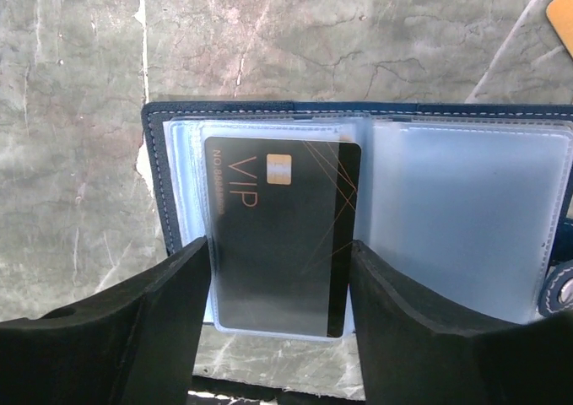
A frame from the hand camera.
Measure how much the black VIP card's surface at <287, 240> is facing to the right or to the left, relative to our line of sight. Left by 7 deg
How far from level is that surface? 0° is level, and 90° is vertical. 1 deg
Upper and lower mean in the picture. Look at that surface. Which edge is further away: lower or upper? Lower
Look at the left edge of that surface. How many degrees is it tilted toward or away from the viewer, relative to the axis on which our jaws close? Away by 5 deg
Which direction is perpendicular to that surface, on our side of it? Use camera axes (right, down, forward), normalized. [-0.12, 0.37, -0.92]
